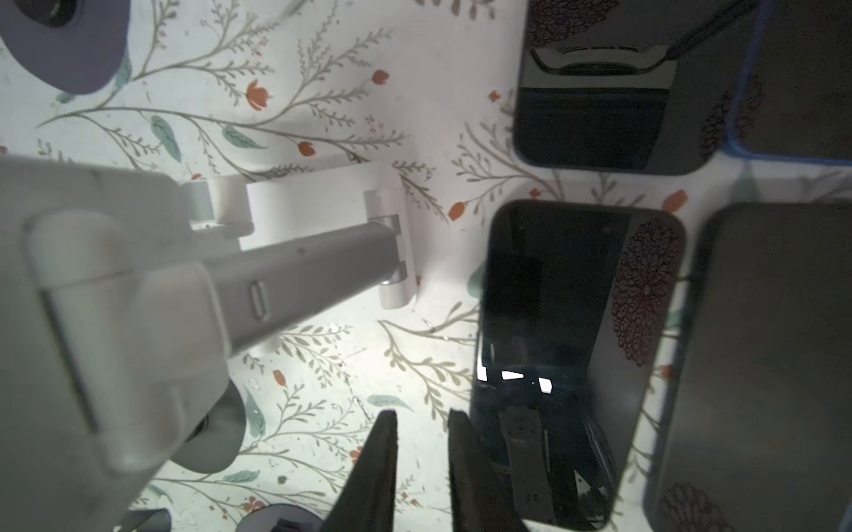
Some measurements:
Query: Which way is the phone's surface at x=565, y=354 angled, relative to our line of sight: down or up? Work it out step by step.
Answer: Normal (right, down, forward): (-0.18, 0.25, -0.95)
Result: Down.
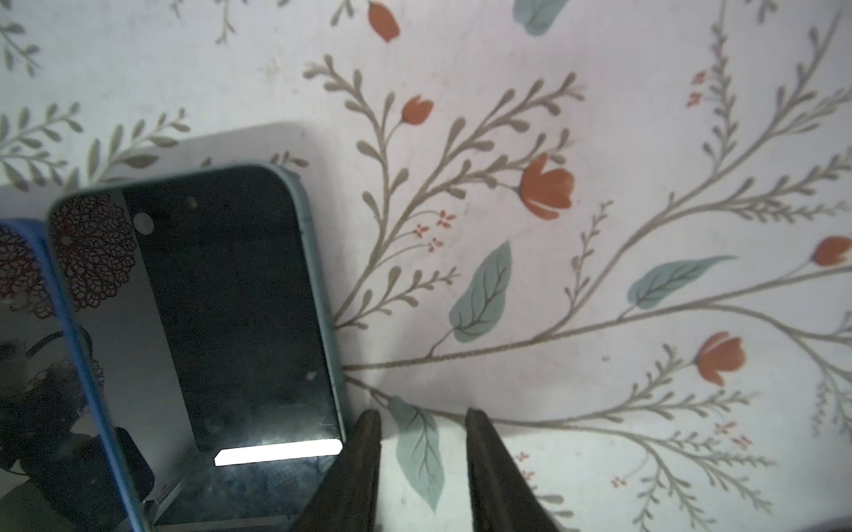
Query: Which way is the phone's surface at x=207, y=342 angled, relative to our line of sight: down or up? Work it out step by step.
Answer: Normal (right, down, forward): (-0.02, 0.20, -0.98)
Result: Down.
